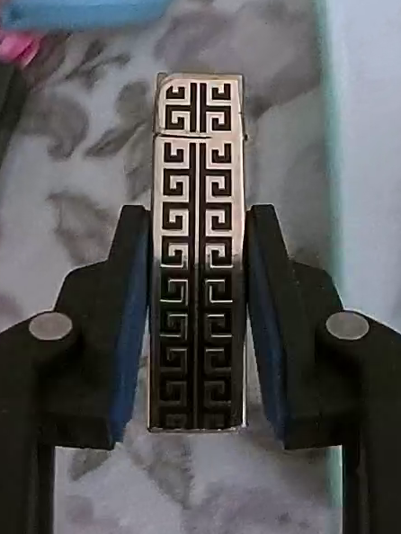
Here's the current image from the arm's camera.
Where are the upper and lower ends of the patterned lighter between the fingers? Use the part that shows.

x=193, y=75 and x=196, y=430

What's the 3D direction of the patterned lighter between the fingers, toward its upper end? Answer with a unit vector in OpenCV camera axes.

(-0.01, -1.00, 0.03)

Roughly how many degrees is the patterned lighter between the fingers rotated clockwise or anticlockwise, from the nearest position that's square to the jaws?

Anticlockwise by 1°

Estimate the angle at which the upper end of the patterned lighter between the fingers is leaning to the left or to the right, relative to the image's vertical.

0°

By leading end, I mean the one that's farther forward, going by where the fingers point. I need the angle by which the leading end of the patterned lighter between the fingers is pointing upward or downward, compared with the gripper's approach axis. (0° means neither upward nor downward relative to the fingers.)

Up by 54°

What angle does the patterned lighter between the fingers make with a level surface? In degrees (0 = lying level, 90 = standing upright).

8°

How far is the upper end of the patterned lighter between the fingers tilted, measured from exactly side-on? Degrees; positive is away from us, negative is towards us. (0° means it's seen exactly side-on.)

3

